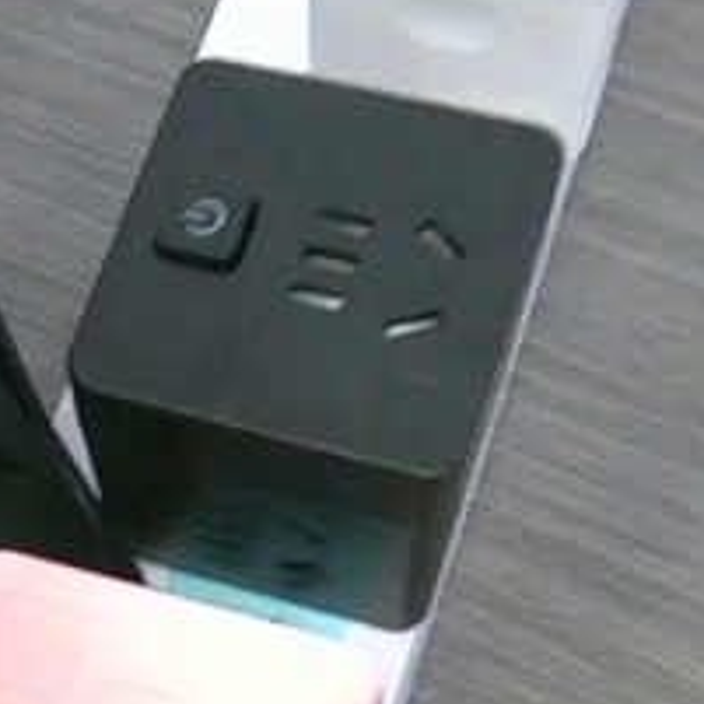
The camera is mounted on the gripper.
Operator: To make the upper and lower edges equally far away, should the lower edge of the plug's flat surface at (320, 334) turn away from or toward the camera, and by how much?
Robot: Turn it away from the camera by 31 degrees.
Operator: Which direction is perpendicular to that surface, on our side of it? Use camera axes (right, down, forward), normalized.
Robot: [0.05, -0.50, -0.86]
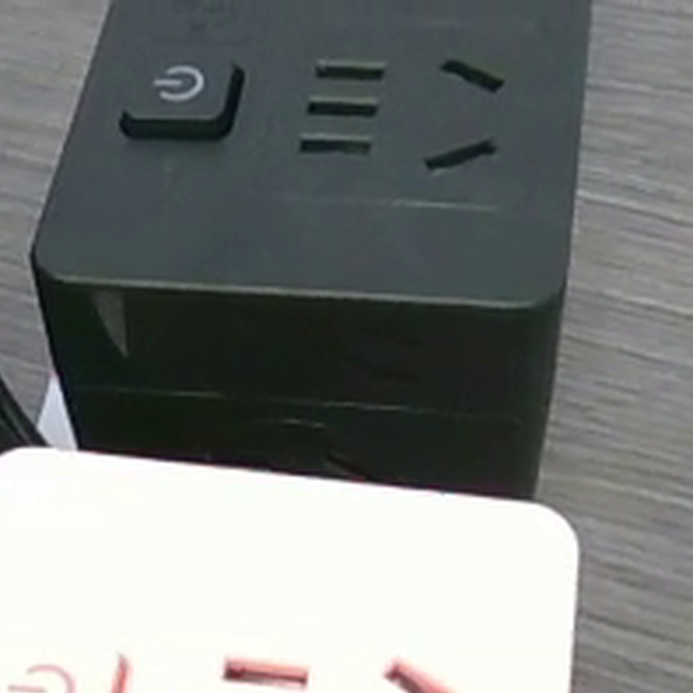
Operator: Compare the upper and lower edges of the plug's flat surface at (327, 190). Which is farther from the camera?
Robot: Upper.
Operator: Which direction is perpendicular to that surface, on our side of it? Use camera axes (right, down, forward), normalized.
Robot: [-0.06, -0.68, -0.73]
